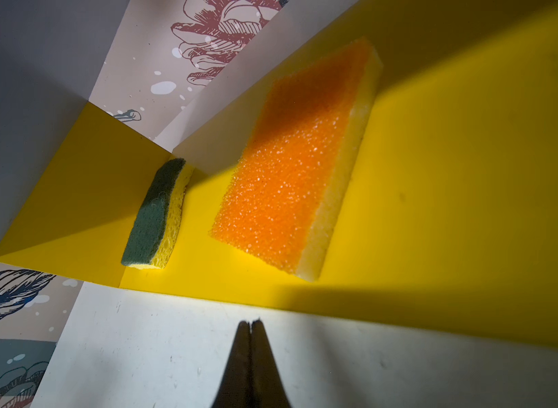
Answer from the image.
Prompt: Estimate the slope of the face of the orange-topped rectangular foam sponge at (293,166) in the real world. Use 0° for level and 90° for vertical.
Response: 1 degree

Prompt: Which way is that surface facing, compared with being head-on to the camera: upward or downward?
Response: up

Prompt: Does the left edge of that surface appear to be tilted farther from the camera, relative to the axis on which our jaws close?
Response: yes

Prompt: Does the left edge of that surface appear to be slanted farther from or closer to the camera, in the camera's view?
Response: farther

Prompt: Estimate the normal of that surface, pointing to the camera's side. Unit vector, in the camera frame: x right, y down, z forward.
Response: (-0.64, -0.39, -0.67)

